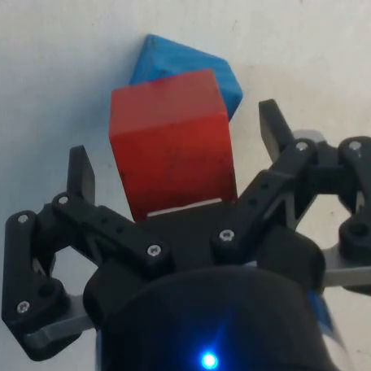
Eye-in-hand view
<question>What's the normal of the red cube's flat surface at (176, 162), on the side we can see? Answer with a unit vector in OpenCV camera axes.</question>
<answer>[0.10, 0.56, -0.82]</answer>
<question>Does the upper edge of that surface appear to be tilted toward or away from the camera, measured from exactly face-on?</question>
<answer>toward</answer>
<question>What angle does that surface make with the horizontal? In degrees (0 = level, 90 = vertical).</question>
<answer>1°</answer>
